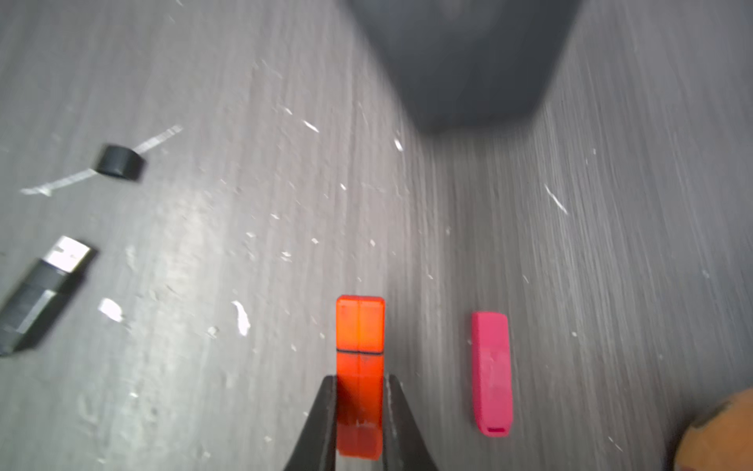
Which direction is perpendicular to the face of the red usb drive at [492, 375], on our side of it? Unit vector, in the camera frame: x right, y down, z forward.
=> x=0.17, y=-0.28, z=-0.95
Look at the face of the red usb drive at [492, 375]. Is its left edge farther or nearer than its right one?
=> Nearer.
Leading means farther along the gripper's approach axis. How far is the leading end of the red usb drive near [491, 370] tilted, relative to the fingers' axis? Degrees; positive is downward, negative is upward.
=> -47
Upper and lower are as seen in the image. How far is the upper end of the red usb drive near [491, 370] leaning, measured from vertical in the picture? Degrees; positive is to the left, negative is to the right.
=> 4
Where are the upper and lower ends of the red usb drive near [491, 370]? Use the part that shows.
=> [487, 311] and [495, 437]
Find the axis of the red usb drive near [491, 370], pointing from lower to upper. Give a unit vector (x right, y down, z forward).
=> x=0.04, y=-0.96, z=0.29
